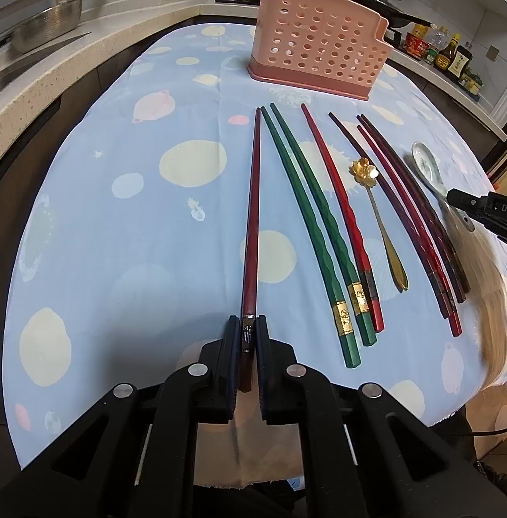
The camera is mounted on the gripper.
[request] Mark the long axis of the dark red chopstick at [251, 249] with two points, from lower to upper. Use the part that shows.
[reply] [244, 391] and [258, 107]
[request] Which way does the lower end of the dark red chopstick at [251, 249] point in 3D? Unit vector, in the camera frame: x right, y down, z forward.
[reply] (-0.04, 0.90, -0.44)
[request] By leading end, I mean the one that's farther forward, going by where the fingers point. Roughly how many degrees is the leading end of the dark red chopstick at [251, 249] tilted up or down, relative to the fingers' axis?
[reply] up by 48°
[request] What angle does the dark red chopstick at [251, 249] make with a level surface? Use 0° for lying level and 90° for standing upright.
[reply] 1°
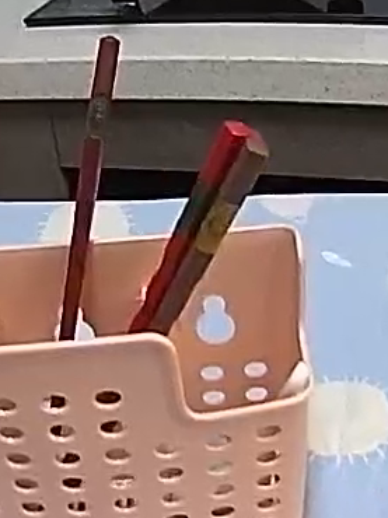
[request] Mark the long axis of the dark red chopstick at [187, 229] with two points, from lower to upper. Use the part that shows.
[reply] [135, 335] and [239, 122]
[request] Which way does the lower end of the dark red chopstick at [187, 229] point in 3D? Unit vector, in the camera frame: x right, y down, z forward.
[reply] (-0.37, 0.71, 0.60)
